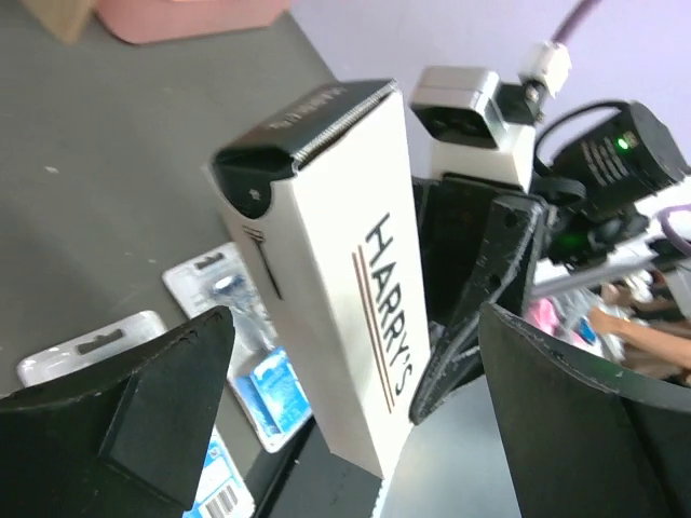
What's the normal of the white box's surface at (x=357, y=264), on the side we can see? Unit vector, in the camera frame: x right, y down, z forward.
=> [0.79, 0.26, -0.55]
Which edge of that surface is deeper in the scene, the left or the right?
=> right
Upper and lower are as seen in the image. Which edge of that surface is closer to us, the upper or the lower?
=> upper
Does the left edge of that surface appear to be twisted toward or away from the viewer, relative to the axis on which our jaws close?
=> toward
